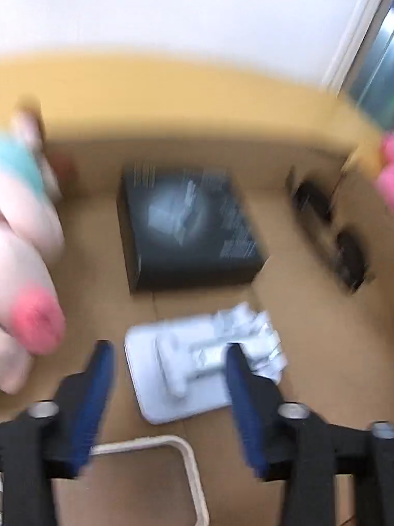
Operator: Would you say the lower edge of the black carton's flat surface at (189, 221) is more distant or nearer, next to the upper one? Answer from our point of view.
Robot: Nearer
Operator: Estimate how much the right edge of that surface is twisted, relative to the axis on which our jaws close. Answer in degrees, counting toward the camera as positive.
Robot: -13
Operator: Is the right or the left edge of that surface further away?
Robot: Right
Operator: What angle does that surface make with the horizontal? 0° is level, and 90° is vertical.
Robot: 3 degrees
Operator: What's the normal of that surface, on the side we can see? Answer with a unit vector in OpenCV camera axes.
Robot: (0.32, -0.55, -0.77)
